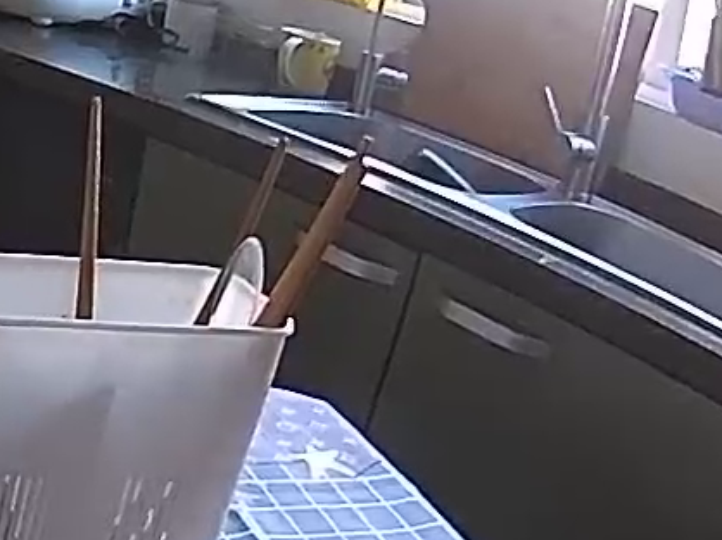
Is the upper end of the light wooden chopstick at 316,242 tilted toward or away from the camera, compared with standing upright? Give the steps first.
Ends: upper 365,153; lower 264,330
Axis, lower to upper (right, down, forward): (0.51, -0.85, 0.14)
Up: (0.26, -0.93, -0.26)
Result: away from the camera
